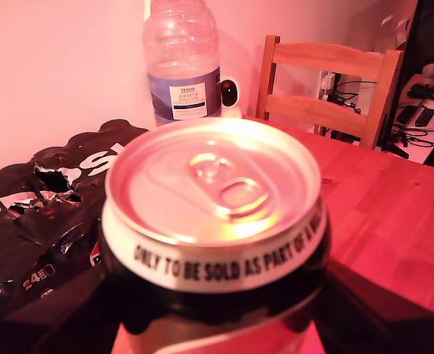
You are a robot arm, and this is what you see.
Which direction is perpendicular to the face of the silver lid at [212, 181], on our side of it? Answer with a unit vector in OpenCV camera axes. [-0.02, -0.76, -0.65]
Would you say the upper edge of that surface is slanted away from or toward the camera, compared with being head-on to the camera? Away from the camera.
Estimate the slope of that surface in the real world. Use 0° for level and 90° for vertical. 7 degrees.
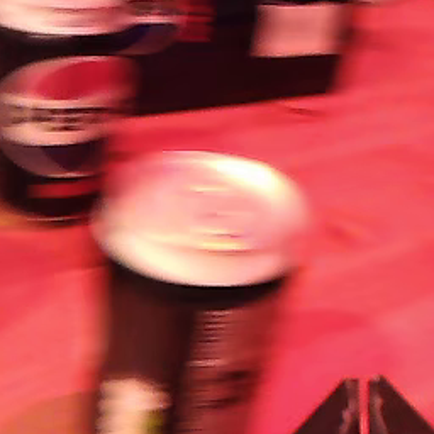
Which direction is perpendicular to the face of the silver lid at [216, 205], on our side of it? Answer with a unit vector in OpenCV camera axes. [0.14, -0.79, -0.60]
